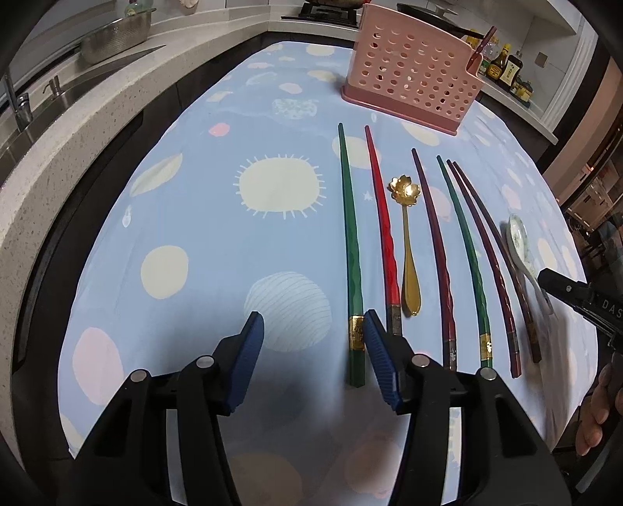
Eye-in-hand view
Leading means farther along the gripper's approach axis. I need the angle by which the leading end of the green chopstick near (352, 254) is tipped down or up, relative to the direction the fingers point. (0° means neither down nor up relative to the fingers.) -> 45° up
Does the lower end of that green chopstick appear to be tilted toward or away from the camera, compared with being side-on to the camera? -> toward
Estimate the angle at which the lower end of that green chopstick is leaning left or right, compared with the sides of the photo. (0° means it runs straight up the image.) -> 4° right
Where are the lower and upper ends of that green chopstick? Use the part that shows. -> (356, 386) and (340, 123)
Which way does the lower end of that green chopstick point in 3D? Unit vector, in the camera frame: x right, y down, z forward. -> [-0.03, 0.87, -0.49]
